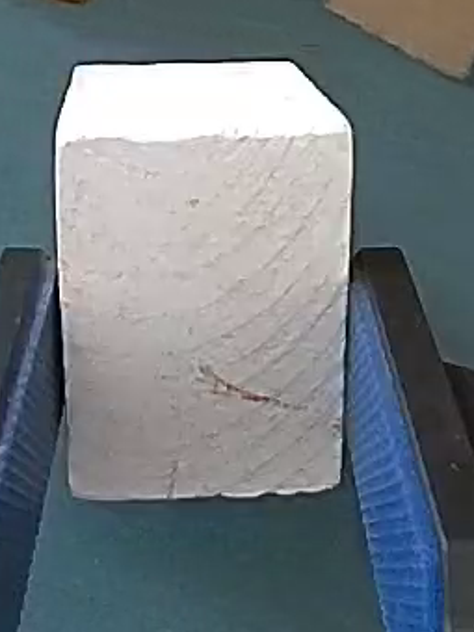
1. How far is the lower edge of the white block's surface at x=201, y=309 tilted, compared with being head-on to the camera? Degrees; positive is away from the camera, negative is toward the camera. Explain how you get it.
Normal (right, down, forward): (0.09, 0.37, -0.92)
Result: 22
